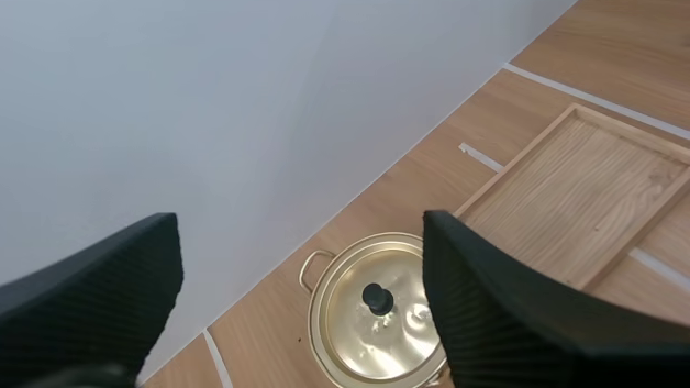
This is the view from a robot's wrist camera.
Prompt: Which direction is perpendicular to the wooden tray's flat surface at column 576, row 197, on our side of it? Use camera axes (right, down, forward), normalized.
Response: x=-0.41, y=-0.55, z=-0.73

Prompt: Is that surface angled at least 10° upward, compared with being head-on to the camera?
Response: yes

